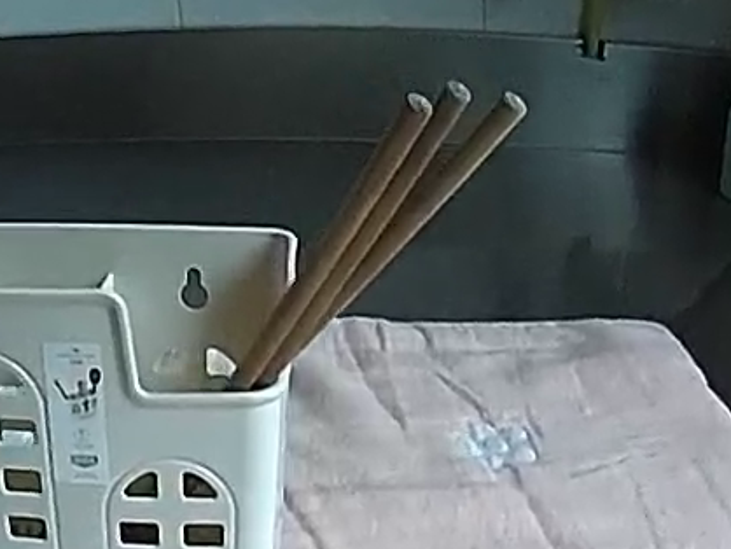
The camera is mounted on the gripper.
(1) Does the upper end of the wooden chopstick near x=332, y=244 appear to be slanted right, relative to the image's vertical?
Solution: yes
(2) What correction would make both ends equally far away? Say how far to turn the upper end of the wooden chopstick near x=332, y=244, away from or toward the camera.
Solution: turn it 40° away from the camera
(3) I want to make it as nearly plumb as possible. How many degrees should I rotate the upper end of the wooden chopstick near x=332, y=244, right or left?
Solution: turn it 27° left
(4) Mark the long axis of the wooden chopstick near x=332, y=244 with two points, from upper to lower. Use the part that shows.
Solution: x=426, y=99 and x=234, y=389
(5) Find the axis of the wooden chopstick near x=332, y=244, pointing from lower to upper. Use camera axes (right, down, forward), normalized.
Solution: x=0.46, y=-0.63, z=-0.63
